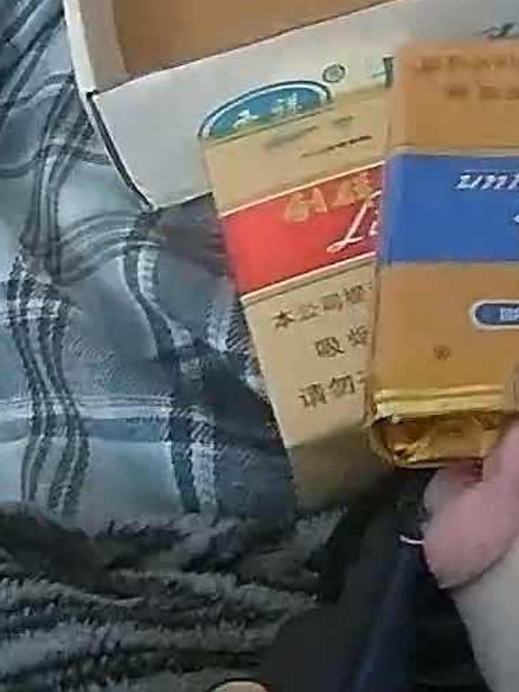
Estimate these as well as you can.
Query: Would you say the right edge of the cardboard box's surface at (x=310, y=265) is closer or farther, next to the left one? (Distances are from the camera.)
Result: Closer.
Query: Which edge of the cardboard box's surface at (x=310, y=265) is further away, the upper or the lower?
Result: The upper edge.
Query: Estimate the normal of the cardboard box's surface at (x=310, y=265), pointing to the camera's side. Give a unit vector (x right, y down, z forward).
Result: x=-0.25, y=-0.60, z=-0.76
